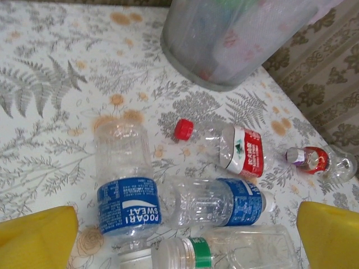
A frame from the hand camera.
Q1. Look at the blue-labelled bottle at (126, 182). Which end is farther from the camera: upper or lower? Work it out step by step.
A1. Ends: lower (135, 251); upper (118, 120)
Axis, upper to lower (right, down, forward): x=0.23, y=0.85, z=-0.48
Result: Upper.

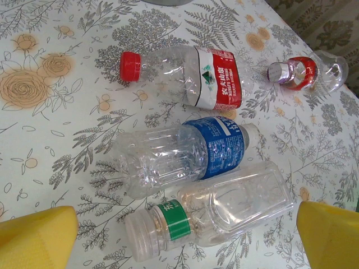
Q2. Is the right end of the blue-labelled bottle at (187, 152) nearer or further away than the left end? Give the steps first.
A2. Ends: right (259, 132); left (116, 172)
Axis, left to right (right, down, forward): x=0.89, y=-0.21, z=0.41
Result: Further away.

